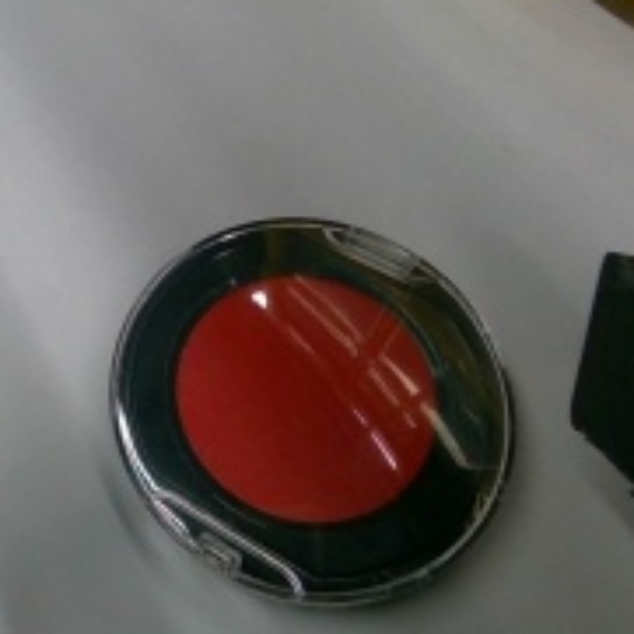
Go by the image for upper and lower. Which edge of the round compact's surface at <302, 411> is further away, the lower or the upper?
upper

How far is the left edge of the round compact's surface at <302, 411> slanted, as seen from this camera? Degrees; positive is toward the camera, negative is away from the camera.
8

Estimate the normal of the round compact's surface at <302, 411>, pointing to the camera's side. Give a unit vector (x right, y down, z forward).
[0.14, -0.40, -0.91]

